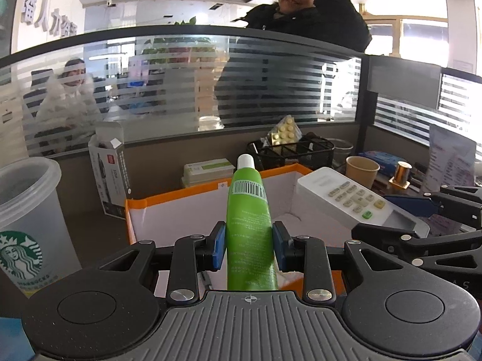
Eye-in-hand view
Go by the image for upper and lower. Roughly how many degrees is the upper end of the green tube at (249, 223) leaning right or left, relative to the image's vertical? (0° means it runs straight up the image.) 3 deg left
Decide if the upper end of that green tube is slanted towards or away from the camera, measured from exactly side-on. away
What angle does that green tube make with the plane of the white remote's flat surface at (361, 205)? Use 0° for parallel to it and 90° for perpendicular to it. 2 deg
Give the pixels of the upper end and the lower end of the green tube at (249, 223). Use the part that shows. (245, 154) and (252, 291)
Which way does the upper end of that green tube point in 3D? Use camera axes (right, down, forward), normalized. x=-0.01, y=-0.65, z=0.76
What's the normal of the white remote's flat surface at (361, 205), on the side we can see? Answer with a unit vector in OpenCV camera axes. x=0.00, y=-0.78, z=-0.62
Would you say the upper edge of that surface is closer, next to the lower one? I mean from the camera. no
